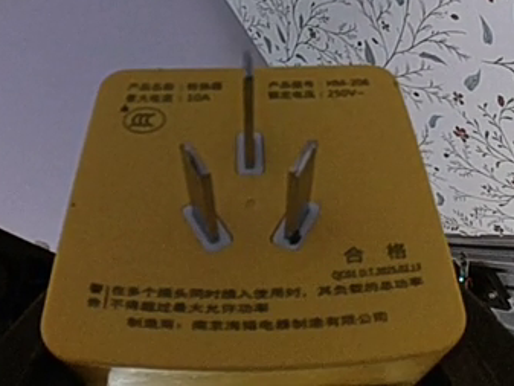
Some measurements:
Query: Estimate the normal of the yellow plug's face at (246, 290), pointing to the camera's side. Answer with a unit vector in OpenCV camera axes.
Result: x=0.01, y=-0.55, z=-0.83
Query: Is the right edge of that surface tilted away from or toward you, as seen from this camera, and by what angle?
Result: 0°
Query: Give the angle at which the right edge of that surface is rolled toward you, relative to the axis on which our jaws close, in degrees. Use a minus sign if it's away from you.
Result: -1
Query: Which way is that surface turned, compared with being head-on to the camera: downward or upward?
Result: up
